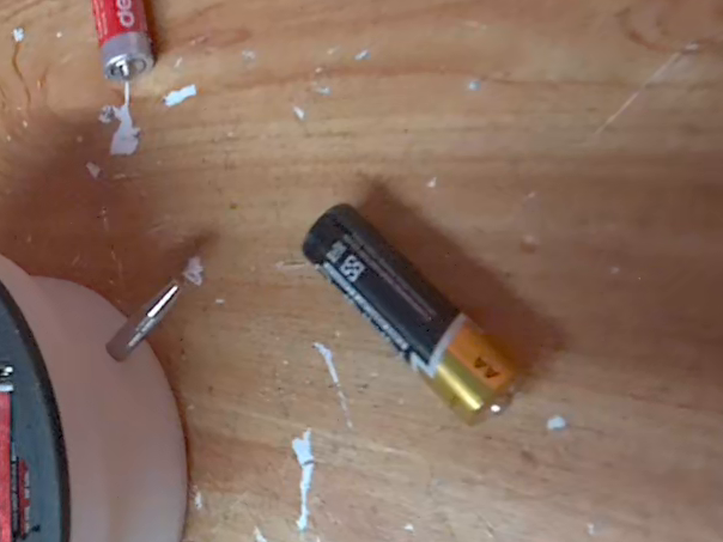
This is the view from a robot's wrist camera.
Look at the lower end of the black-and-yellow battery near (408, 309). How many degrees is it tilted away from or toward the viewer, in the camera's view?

18° toward.

